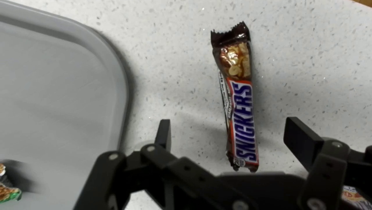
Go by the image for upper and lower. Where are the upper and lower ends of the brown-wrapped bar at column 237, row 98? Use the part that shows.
column 229, row 24 and column 245, row 172
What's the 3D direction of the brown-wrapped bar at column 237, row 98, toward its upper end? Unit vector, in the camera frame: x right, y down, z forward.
x=-0.17, y=-0.94, z=-0.31
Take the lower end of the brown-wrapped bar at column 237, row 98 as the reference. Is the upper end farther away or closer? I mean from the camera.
closer
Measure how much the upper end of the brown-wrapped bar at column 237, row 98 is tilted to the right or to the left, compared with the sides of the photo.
6 degrees left
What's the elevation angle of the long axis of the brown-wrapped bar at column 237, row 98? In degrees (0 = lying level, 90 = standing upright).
4 degrees
